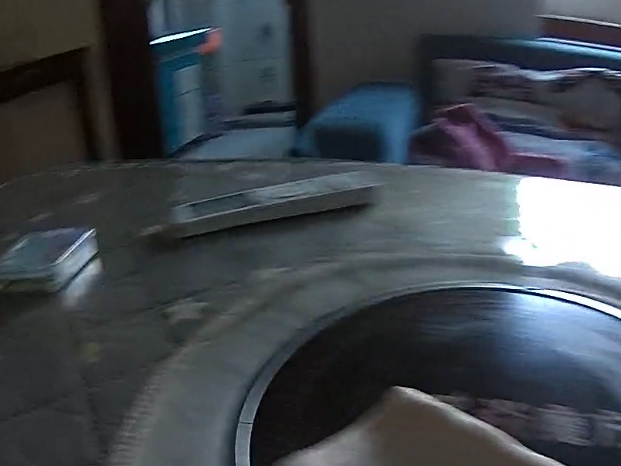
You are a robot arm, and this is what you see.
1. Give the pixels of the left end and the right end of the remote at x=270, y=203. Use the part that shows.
x=162, y=225 and x=379, y=185
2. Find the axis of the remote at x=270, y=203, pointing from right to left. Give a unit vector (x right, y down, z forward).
[-0.96, 0.18, -0.21]
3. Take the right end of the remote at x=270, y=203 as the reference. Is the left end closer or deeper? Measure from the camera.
closer
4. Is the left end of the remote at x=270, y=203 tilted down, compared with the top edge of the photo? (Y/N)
Y
